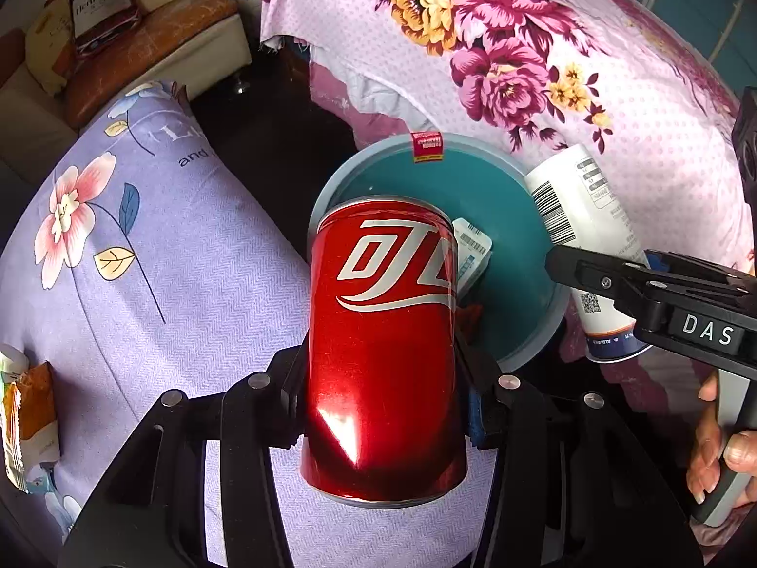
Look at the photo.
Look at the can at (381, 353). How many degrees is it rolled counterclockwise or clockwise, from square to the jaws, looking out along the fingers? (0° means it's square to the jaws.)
0 degrees
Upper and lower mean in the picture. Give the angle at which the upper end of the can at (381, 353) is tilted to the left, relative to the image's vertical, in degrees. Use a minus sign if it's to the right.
0
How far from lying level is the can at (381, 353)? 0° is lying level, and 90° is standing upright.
0 degrees
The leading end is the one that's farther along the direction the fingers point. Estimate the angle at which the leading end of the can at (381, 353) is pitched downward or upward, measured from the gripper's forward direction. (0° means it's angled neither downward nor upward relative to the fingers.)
52 degrees up
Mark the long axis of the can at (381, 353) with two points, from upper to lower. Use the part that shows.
(382, 196) and (380, 507)
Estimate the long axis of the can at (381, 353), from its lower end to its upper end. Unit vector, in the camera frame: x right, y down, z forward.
(0.01, -0.96, 0.28)
